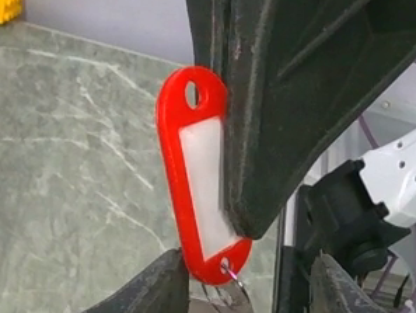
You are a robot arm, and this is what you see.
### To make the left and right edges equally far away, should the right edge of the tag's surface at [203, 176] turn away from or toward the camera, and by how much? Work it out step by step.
Normal (right, down, forward): (0.74, -0.02, -0.67)
Result: turn it 47 degrees toward the camera

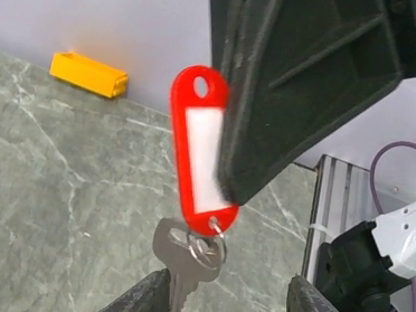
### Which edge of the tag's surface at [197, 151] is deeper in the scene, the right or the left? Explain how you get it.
Normal (right, down, forward): (0.66, -0.07, -0.75)
Result: right

